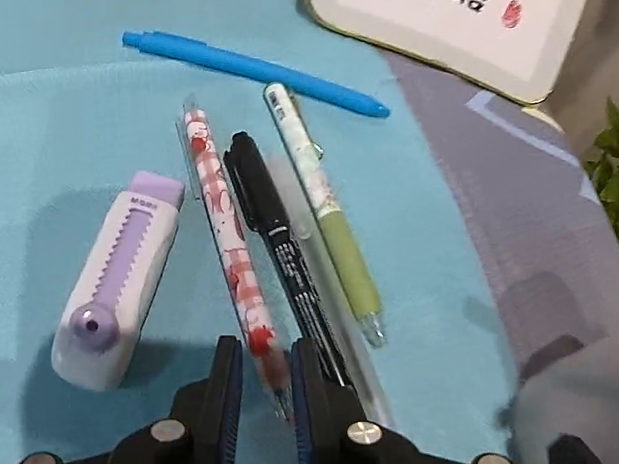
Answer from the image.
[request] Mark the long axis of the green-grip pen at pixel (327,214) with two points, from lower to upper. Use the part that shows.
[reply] (380,346) and (271,83)
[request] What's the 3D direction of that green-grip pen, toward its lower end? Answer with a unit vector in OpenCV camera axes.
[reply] [0.33, 0.87, -0.37]
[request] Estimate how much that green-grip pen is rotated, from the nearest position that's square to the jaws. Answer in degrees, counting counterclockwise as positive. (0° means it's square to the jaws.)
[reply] 22
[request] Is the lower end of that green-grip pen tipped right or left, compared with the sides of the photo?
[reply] Right.
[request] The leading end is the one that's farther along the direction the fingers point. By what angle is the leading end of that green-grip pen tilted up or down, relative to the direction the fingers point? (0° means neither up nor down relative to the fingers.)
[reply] 51 degrees up.
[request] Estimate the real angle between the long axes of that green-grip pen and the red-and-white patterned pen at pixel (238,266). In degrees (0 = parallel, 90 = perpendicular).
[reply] 2 degrees.
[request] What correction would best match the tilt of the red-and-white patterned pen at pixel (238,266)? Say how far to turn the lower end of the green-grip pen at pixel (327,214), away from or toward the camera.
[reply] Turn it 2 degrees away from the camera.
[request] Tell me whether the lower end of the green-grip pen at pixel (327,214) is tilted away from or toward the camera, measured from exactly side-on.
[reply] Toward the camera.
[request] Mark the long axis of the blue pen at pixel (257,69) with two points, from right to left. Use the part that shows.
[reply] (390,114) and (122,36)
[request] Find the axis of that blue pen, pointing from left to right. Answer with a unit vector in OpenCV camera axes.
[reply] [0.94, 0.27, 0.22]
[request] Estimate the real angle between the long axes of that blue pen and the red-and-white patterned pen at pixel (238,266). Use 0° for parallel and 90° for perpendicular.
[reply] 61 degrees.
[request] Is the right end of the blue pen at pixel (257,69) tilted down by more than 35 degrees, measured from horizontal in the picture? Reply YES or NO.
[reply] NO
